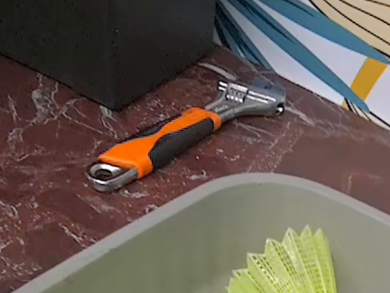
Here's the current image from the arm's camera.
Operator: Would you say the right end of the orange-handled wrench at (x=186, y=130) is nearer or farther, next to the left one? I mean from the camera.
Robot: farther
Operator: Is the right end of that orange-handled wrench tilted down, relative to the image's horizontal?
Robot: no
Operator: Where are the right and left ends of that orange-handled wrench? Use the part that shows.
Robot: (x=280, y=79) and (x=91, y=182)
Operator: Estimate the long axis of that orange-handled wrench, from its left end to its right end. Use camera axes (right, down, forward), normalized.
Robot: x=0.65, y=-0.35, z=0.68
